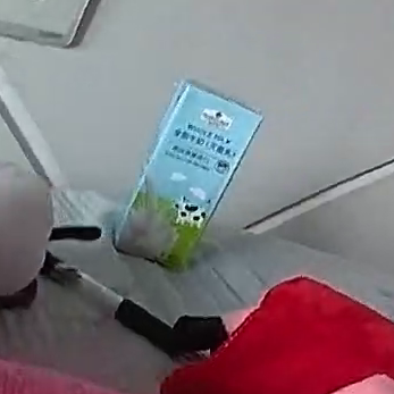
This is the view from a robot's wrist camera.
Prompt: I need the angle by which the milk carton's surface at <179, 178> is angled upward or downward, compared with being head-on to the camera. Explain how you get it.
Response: Normal (right, down, forward): [0.08, 0.29, -0.95]
Result: downward by 16 deg

